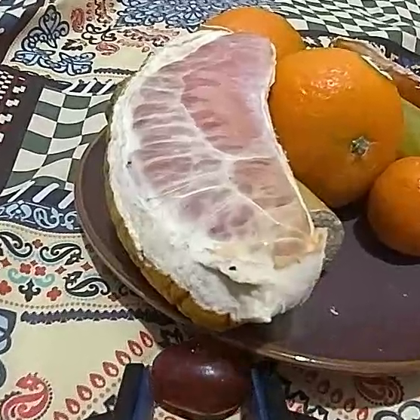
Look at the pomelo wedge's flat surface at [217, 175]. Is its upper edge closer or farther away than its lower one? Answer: Farther away
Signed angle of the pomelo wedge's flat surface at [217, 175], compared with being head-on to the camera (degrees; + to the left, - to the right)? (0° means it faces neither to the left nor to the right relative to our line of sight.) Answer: -6
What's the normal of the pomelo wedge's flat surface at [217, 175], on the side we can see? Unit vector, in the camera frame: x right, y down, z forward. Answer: [0.07, -0.61, -0.79]
